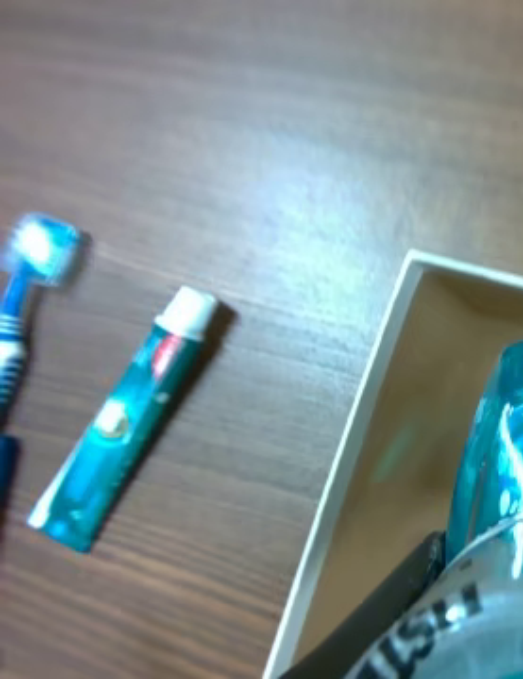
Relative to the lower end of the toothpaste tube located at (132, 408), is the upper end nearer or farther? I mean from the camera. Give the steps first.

Ends: upper (202, 291); lower (50, 543)
Axis, lower to upper (right, down, forward): x=0.45, y=-0.86, z=-0.22
Result: nearer

